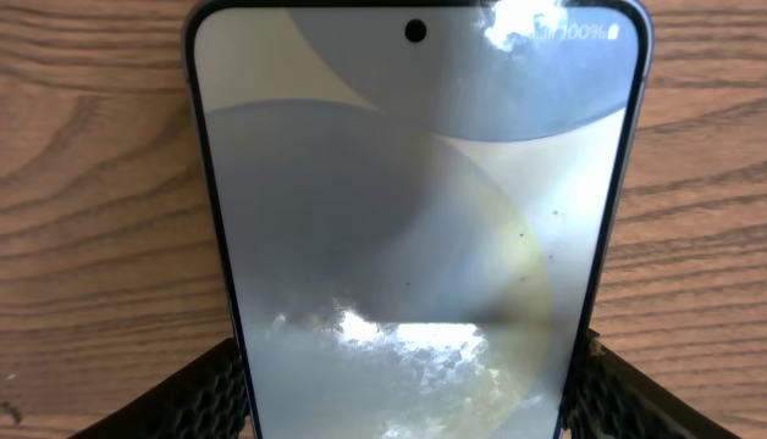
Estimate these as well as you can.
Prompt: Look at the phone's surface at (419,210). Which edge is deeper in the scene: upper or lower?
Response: the lower edge

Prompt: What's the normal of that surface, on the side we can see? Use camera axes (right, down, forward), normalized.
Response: (-0.03, 0.37, -0.93)

